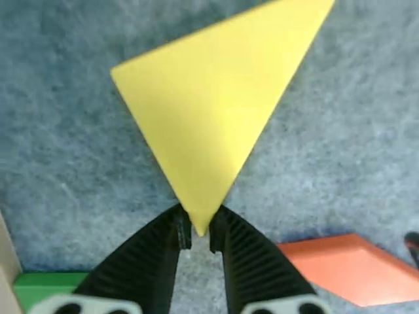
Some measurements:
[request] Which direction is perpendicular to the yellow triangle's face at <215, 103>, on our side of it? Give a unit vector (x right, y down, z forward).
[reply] x=-0.05, y=0.43, z=-0.90
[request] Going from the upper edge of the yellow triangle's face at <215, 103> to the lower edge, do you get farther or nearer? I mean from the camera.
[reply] farther
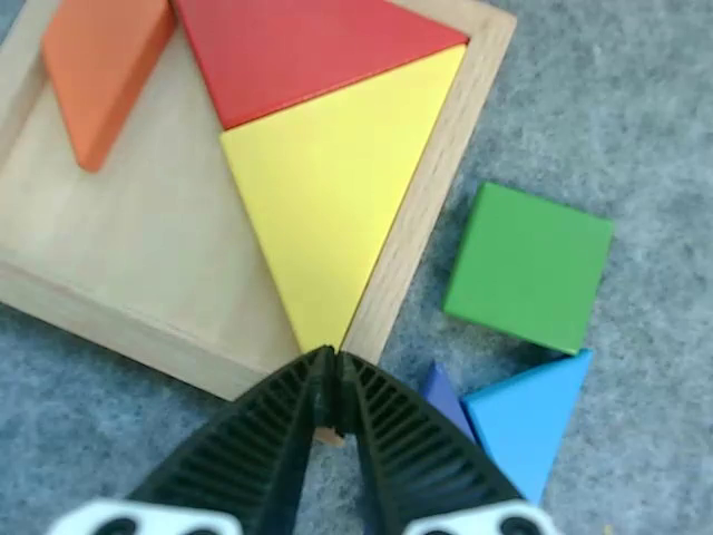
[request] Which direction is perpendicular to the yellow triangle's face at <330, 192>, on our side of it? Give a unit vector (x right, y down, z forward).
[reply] x=0.03, y=-0.09, z=-1.00
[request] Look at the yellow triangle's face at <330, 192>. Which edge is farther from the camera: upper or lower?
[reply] the upper edge
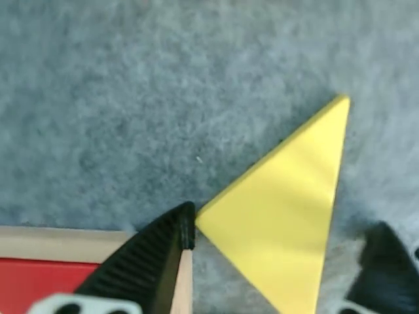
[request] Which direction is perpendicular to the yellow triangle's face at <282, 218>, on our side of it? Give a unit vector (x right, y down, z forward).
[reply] x=-0.13, y=0.30, z=-0.95
